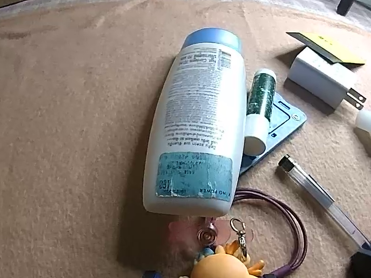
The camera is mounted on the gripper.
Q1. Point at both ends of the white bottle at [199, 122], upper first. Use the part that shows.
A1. [214, 27] and [185, 217]

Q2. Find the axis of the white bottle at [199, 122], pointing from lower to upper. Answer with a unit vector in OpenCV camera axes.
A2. [0.13, -0.77, 0.63]

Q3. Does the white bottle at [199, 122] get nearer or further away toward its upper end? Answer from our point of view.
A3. Further away.

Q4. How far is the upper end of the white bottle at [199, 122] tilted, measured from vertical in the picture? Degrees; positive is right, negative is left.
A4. 8

